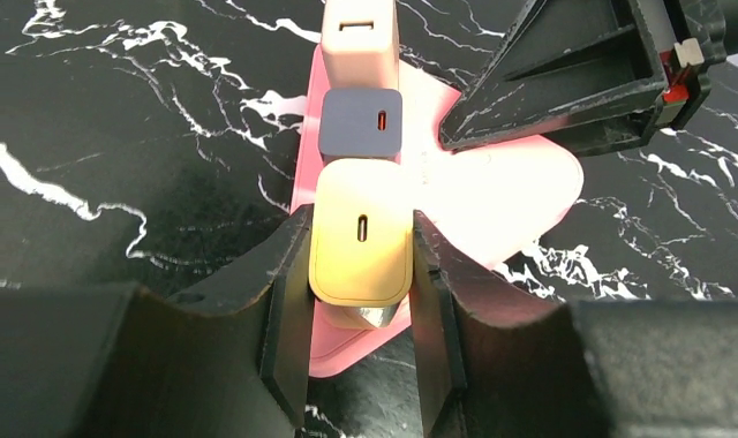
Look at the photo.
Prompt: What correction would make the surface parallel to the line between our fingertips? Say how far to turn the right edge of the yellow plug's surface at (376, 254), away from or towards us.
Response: Turn it 2° away from us

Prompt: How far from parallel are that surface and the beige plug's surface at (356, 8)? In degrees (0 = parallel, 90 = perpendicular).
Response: 6°

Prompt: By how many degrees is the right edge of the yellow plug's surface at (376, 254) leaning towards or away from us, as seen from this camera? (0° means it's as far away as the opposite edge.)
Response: 1° towards

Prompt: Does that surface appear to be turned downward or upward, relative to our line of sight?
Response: Up

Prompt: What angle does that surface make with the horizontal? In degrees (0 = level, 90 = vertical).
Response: 18°

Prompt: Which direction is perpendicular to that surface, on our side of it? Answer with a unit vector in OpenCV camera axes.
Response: (-0.03, -0.29, -0.96)

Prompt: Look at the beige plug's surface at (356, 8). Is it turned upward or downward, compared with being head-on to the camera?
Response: Up

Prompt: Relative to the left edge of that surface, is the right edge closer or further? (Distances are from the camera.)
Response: Closer

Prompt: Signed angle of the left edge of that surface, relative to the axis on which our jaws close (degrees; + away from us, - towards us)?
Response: 5

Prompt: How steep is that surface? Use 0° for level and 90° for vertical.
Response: 21°

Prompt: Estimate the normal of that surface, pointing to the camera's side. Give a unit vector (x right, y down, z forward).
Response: (-0.08, -0.37, -0.93)

